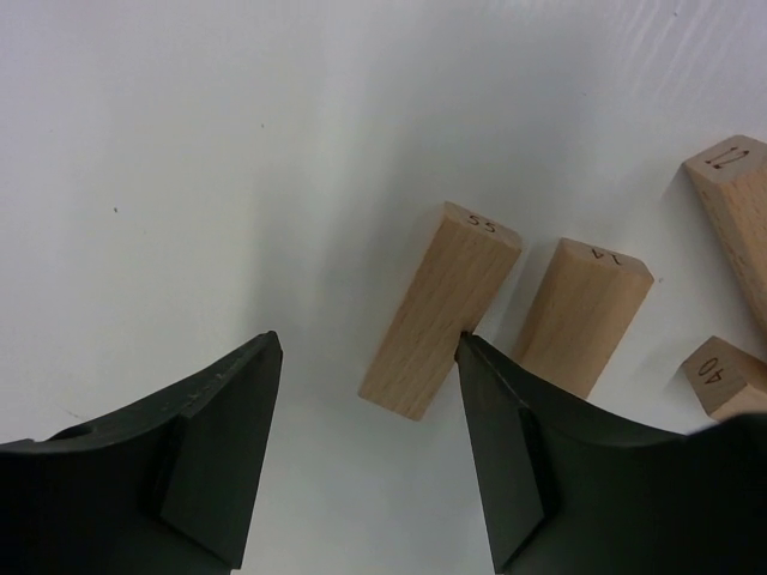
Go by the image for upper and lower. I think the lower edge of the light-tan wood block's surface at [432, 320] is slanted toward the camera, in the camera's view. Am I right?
nope
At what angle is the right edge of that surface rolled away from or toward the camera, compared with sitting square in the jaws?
12 degrees toward
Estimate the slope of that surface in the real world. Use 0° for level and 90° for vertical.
0 degrees
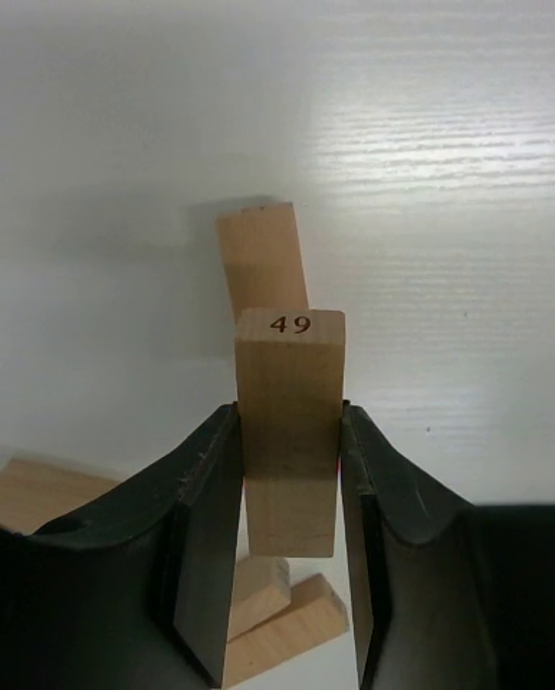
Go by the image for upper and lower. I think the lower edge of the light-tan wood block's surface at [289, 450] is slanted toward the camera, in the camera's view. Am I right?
nope
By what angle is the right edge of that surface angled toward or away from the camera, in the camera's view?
6 degrees toward
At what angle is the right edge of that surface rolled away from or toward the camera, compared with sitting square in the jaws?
3 degrees toward
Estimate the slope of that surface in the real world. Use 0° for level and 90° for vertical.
11 degrees
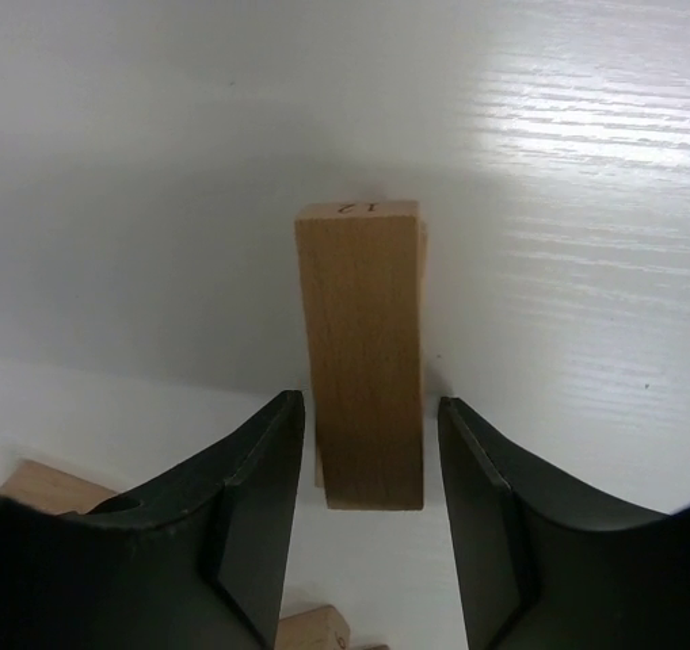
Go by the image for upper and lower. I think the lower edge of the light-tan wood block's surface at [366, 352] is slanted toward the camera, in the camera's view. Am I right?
nope
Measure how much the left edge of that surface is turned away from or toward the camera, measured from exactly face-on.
3 degrees away
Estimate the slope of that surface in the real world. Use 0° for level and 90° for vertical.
2 degrees
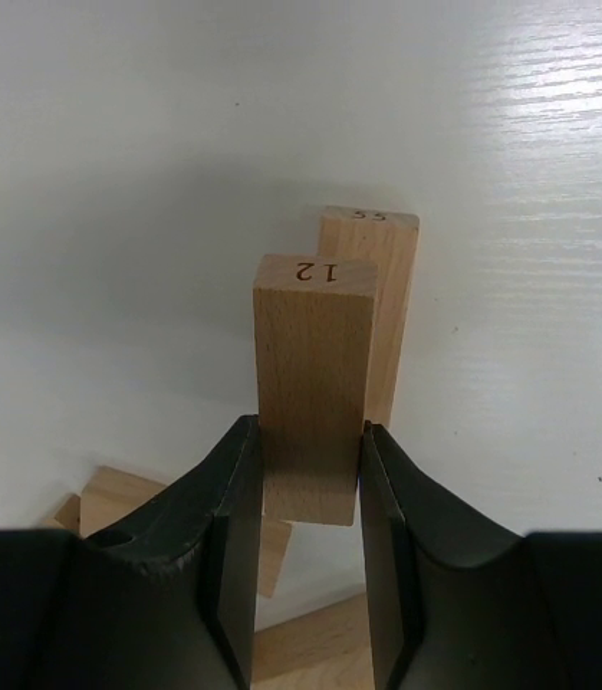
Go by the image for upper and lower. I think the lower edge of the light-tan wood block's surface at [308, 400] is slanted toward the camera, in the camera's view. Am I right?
nope
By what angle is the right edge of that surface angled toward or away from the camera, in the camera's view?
5 degrees toward
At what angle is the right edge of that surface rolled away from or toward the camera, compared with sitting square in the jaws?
4 degrees toward
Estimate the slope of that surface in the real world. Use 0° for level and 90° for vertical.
12 degrees
